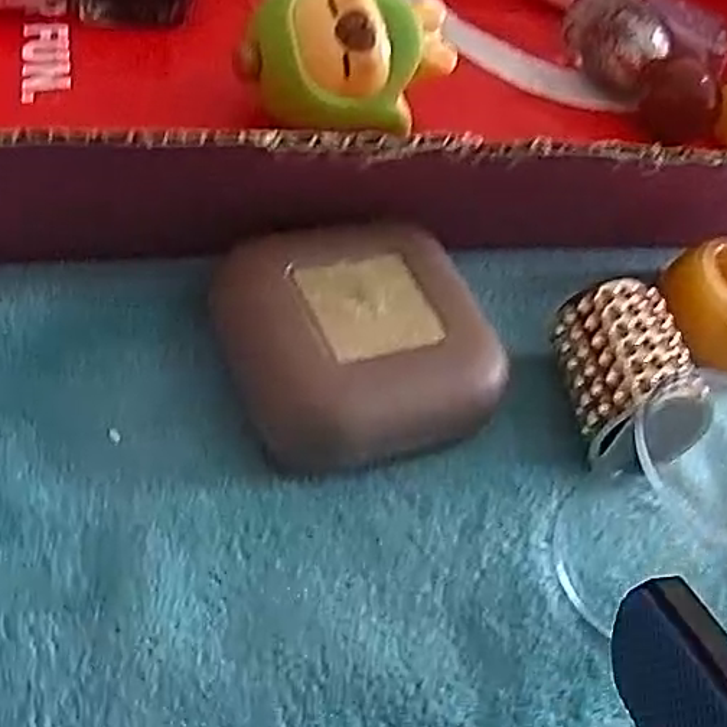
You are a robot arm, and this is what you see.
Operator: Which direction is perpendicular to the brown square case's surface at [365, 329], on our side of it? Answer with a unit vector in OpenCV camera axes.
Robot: [0.22, -0.60, -0.77]
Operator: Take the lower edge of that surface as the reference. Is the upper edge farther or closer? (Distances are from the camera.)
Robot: farther
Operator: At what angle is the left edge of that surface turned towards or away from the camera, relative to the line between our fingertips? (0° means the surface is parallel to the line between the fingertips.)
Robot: towards by 6°
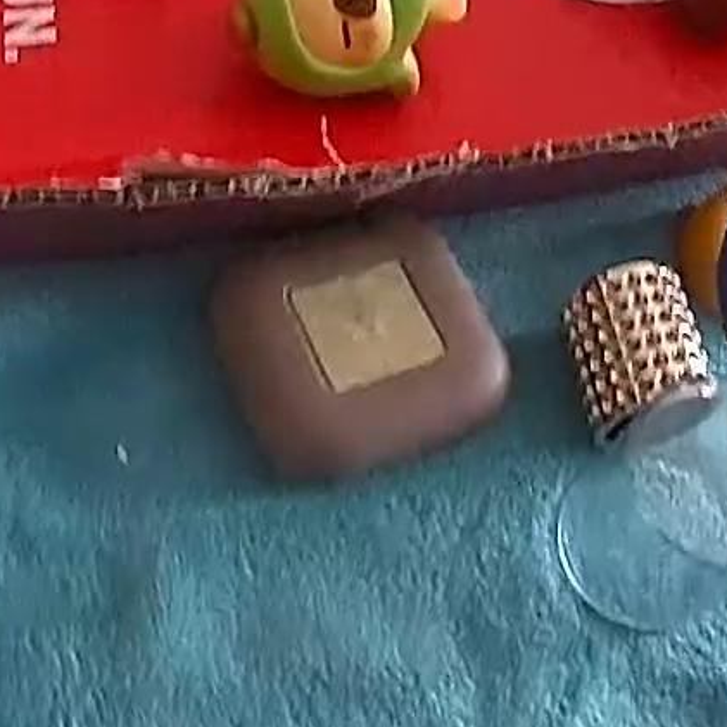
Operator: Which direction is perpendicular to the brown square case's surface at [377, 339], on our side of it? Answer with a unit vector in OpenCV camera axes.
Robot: [0.16, -0.43, -0.89]
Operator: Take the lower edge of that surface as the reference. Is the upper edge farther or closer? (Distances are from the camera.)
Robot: farther
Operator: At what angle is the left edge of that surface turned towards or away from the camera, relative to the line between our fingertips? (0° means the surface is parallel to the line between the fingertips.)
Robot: towards by 5°
